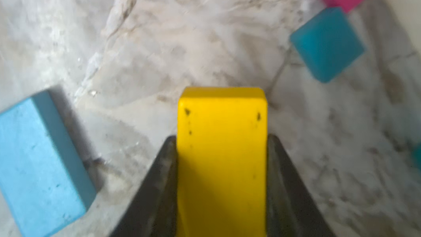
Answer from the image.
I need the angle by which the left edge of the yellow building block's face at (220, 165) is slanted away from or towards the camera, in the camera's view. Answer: 1 deg away from the camera
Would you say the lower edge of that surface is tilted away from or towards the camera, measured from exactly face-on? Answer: away from the camera
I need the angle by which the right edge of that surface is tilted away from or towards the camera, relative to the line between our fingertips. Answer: 1 deg towards the camera
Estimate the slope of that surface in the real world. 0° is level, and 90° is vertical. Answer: 9 deg
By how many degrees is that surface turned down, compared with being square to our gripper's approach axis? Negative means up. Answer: -29
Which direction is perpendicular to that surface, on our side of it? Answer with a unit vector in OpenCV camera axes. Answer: x=-0.06, y=0.34, z=-0.94
